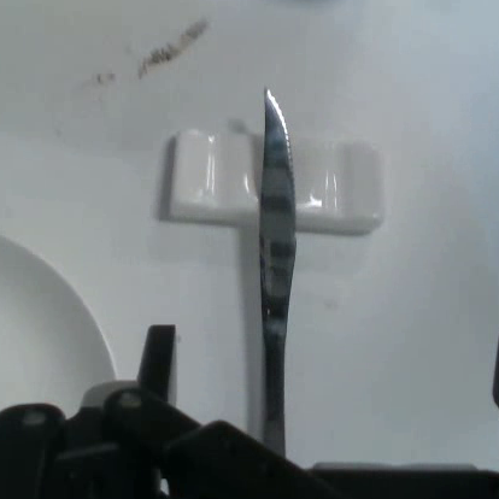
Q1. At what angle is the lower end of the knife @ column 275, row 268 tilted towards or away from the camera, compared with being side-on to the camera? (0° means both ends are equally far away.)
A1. 0 degrees

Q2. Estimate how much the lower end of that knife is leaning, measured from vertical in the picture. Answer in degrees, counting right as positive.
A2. 0

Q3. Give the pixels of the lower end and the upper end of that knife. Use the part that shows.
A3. column 274, row 454 and column 277, row 89

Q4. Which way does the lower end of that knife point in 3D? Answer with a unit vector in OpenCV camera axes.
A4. [-0.01, 1.00, -0.03]

